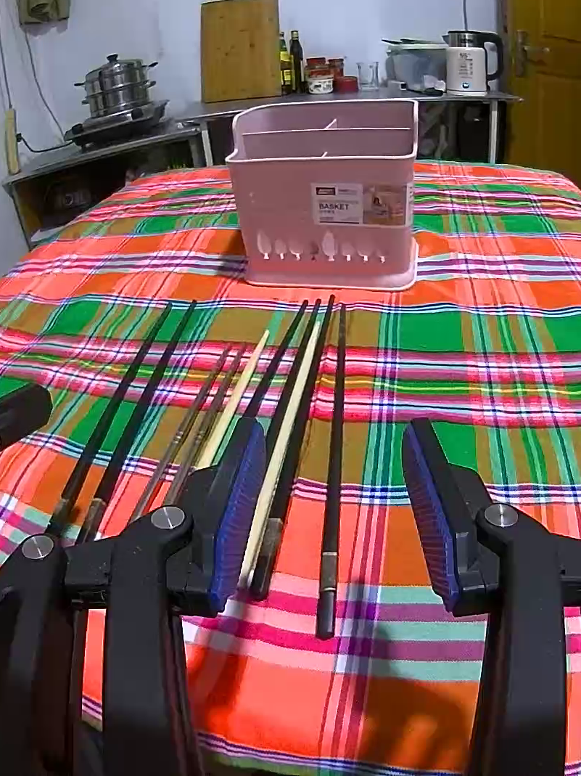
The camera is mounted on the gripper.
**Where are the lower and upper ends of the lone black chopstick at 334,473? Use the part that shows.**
324,638 and 343,305

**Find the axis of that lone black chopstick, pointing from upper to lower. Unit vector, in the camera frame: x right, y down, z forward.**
x=-0.12, y=0.70, z=-0.71

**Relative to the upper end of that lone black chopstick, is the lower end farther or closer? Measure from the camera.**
Closer

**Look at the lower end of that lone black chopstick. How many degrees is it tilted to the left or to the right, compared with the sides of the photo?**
To the left by 3 degrees

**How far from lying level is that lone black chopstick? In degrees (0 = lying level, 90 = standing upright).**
0 degrees

